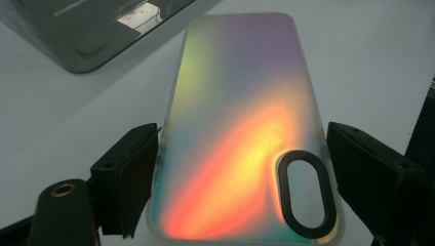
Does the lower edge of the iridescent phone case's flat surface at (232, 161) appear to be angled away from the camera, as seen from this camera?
no

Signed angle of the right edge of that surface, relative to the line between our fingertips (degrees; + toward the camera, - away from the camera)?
3

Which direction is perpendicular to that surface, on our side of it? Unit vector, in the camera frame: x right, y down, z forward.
[-0.05, -0.51, -0.86]

